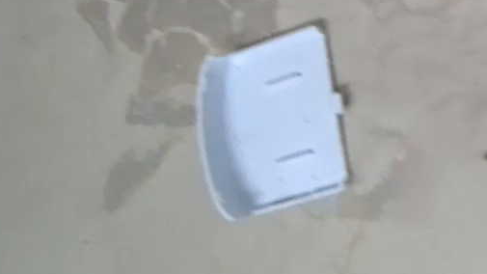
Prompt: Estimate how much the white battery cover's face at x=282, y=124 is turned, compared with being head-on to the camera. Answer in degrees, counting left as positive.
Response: 43

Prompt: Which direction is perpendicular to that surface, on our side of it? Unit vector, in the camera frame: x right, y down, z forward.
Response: x=-0.71, y=0.04, z=-0.70

